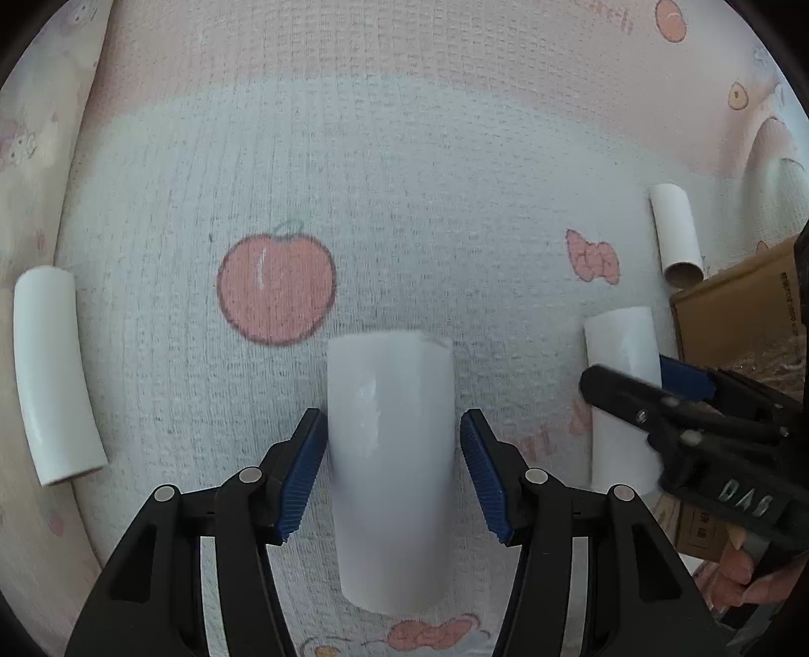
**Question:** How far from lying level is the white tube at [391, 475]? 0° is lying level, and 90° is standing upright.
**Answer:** 3 deg

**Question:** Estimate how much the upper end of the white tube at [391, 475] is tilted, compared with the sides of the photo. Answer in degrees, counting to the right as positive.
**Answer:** 0

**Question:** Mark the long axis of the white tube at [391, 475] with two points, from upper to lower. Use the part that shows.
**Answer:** [392, 331] and [392, 615]

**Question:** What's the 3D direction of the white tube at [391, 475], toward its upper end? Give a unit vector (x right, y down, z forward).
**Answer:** x=0.01, y=-0.99, z=0.14

